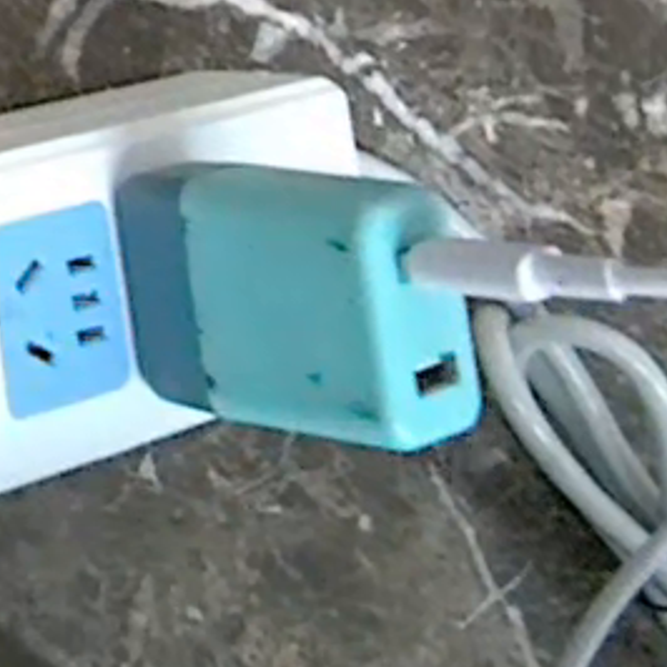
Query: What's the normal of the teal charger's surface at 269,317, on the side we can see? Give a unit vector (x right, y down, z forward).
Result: [-0.50, 0.23, -0.83]
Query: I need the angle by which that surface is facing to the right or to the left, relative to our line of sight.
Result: To the left by 32°
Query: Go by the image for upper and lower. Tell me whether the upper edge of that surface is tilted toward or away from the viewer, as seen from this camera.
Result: Toward the viewer
